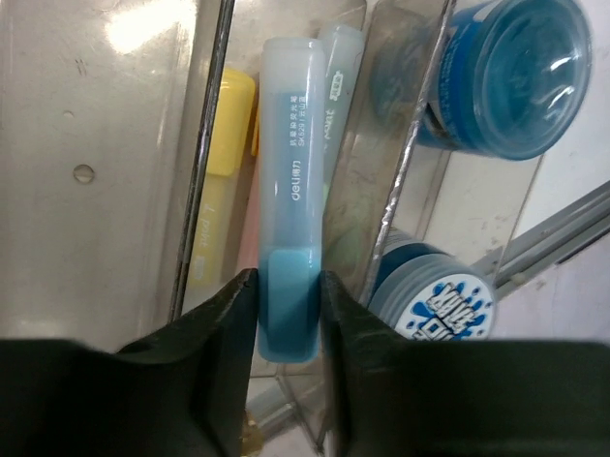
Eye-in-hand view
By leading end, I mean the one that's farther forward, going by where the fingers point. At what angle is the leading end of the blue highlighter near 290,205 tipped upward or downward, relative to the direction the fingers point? 44° up
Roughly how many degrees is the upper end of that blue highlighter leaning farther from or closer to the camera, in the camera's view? 1° closer
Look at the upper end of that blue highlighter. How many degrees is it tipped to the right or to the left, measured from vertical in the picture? 0°
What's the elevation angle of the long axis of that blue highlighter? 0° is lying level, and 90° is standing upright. 13°
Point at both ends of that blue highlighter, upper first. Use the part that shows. 291,38 and 289,363
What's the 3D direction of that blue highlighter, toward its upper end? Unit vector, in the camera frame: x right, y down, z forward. (0.01, -1.00, -0.07)
